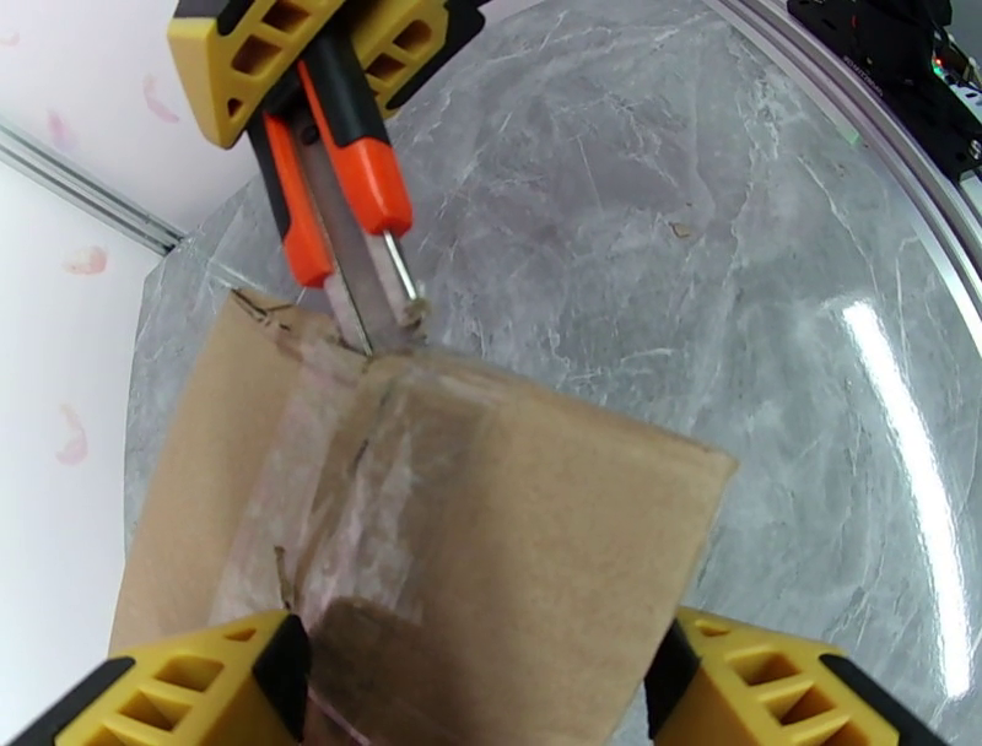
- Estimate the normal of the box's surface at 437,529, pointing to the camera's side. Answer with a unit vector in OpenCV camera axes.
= [-0.41, -0.27, -0.87]
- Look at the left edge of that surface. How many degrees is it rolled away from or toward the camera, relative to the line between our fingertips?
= 26° away
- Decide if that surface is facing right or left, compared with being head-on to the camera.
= left
